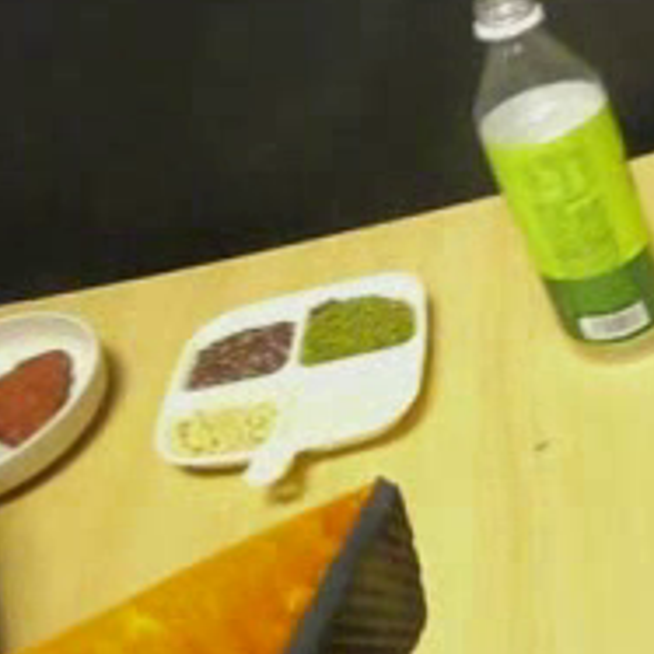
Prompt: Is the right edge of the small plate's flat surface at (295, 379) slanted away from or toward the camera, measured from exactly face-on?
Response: Toward the camera

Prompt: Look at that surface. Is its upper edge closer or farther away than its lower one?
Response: Farther away

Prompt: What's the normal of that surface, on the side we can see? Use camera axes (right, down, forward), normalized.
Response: x=-0.40, y=-0.76, z=-0.51

